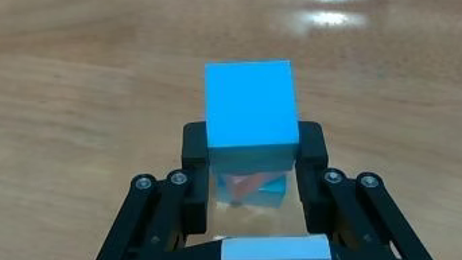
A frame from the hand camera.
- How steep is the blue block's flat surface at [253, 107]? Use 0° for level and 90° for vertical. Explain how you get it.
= Normal (right, down, forward): (-0.04, -0.44, -0.90)
Up: (0.03, -0.32, -0.95)
Result: 8°
